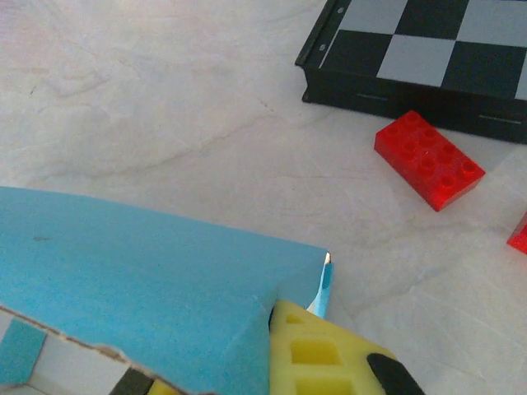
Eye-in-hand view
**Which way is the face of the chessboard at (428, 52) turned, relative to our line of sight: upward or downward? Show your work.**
Normal (right, down, forward): (-0.24, -0.40, -0.88)
Result: up

